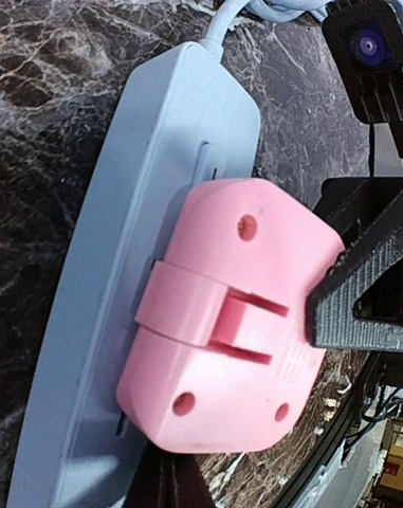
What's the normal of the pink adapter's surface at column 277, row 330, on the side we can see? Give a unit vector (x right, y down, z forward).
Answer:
x=0.54, y=0.07, z=-0.84
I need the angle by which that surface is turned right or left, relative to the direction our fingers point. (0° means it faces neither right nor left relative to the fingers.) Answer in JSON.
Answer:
{"direction": "right", "degrees": 28}
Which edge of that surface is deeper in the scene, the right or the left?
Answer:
the right edge
